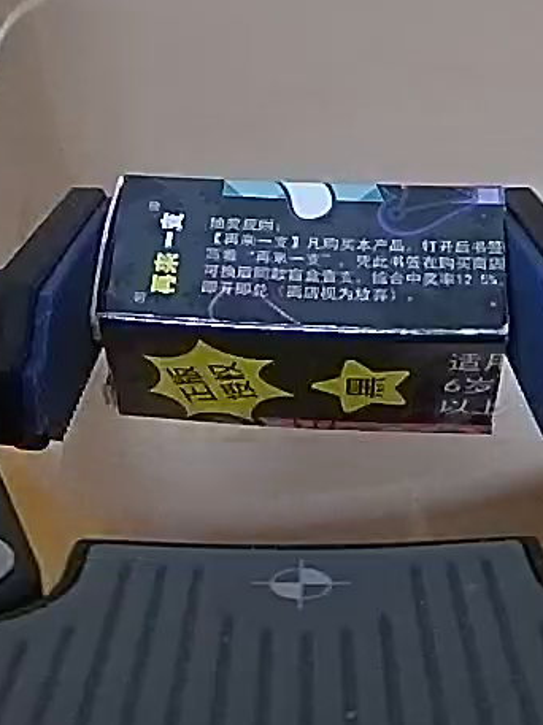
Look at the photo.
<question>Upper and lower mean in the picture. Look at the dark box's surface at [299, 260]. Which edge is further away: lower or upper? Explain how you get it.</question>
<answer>Normal (right, down, forward): x=-0.01, y=-0.45, z=-0.89
Result: Upper.</answer>
